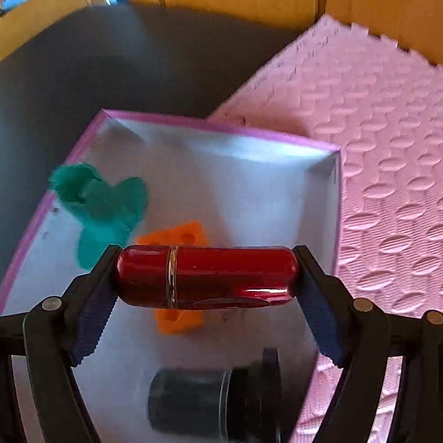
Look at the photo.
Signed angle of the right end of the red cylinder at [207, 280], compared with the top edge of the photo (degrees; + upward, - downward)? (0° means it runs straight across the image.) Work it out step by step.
Ends: right [298, 275]; left [116, 276]
Result: 0
